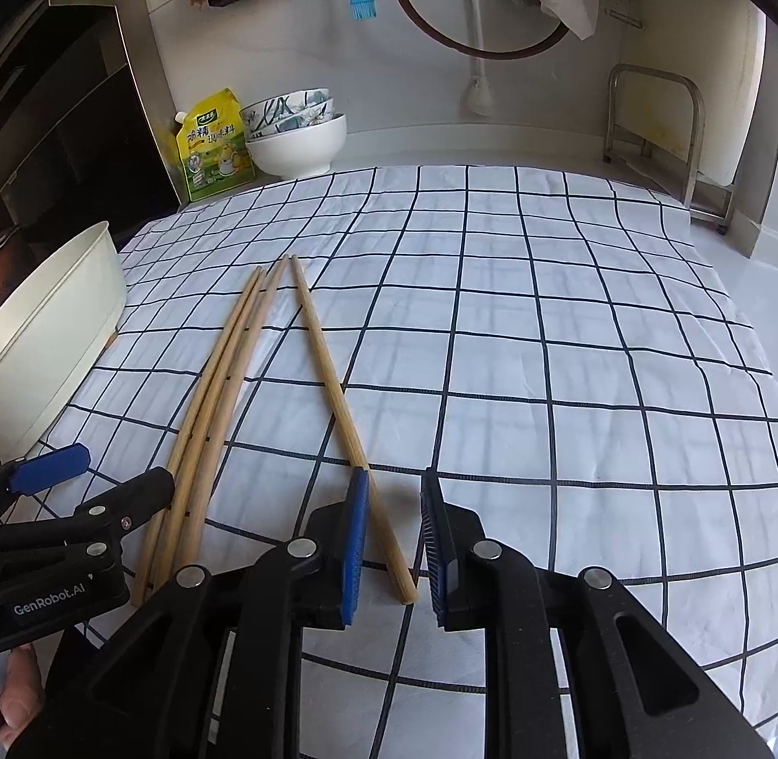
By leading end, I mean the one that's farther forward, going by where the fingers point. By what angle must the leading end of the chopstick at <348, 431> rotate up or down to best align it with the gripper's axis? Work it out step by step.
Ends: upper <292, 256>; lower <413, 602>
Axis, lower to upper (right, down, forward): [-0.33, -0.69, 0.64]
Fingers: [0.01, -0.20, 0.98]
Result: Turn it down by 35°.
